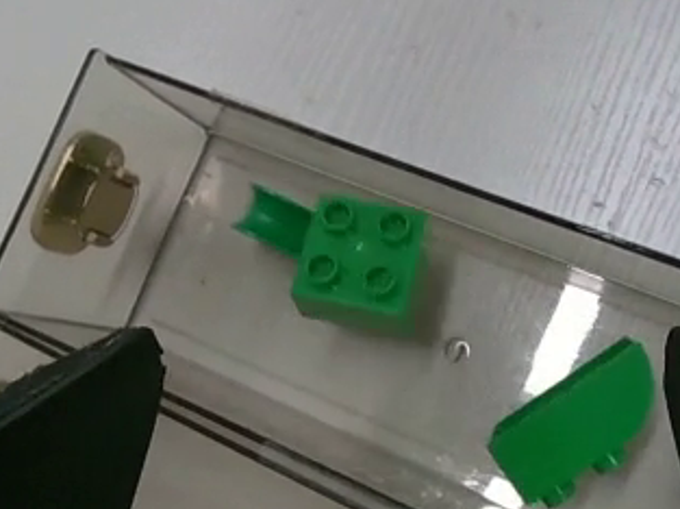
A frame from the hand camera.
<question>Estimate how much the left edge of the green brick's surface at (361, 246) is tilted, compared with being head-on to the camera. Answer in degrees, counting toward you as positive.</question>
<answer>-16</answer>
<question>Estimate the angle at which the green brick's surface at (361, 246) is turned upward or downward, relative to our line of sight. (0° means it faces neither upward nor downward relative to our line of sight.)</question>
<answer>9 degrees up</answer>
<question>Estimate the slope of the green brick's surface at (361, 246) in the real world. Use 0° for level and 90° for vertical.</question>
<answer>3 degrees</answer>
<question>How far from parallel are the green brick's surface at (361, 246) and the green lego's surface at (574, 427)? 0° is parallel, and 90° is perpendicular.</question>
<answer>3 degrees</answer>
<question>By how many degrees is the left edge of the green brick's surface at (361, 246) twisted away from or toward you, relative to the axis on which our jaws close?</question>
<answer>10 degrees away</answer>
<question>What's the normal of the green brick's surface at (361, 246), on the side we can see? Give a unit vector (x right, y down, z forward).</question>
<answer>x=-0.29, y=-0.15, z=-0.95</answer>
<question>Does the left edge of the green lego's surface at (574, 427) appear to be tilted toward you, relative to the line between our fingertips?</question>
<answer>no</answer>
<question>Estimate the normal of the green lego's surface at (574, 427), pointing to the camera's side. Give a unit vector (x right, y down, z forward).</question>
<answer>x=-0.26, y=-0.11, z=-0.96</answer>
